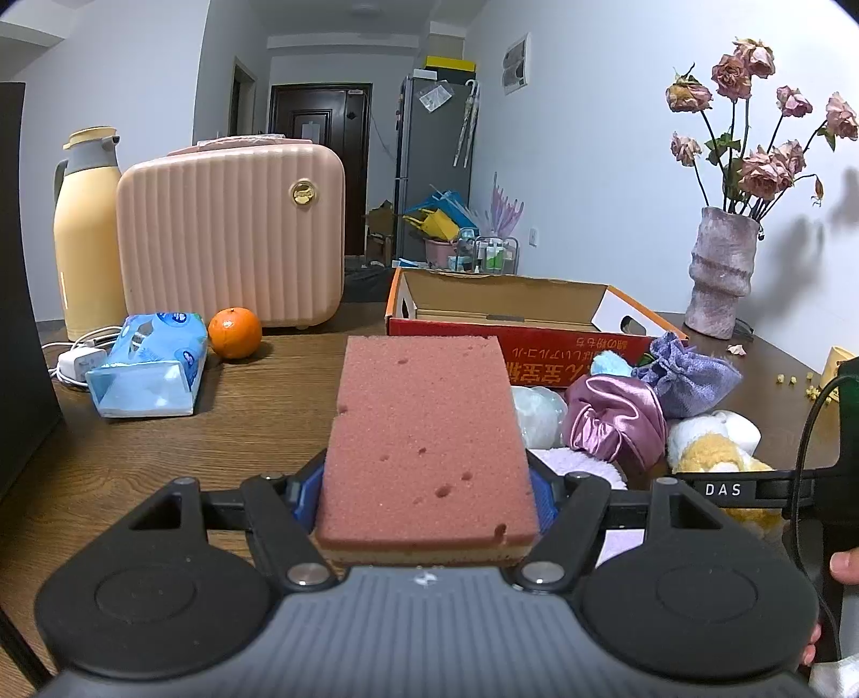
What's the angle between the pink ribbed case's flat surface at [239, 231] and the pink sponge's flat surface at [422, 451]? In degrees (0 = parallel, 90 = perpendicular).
76°
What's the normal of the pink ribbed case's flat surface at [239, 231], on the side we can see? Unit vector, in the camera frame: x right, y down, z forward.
x=0.22, y=0.40, z=-0.89
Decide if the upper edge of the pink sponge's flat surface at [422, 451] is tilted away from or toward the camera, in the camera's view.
away
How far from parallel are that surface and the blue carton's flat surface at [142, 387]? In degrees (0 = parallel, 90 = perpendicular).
74°
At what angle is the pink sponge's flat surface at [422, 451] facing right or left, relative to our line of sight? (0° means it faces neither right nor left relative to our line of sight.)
1° right
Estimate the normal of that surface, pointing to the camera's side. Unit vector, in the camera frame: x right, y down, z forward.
x=0.03, y=-0.78, z=-0.63
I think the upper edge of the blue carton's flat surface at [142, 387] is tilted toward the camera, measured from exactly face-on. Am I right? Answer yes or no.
yes
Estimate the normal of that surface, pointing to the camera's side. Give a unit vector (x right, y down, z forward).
x=0.36, y=0.36, z=-0.86
